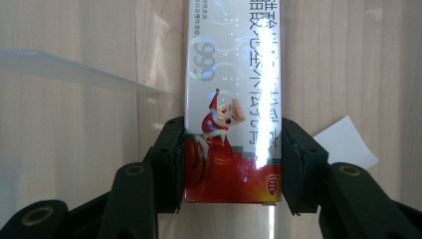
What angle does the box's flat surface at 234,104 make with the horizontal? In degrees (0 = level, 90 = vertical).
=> 7°
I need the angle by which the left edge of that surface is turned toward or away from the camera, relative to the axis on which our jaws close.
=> 4° away
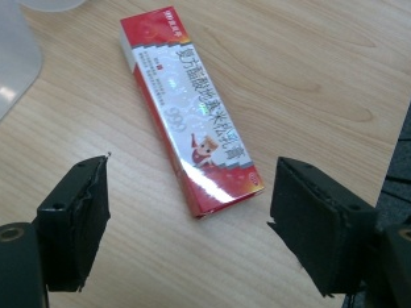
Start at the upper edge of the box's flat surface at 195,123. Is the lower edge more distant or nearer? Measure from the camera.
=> Nearer
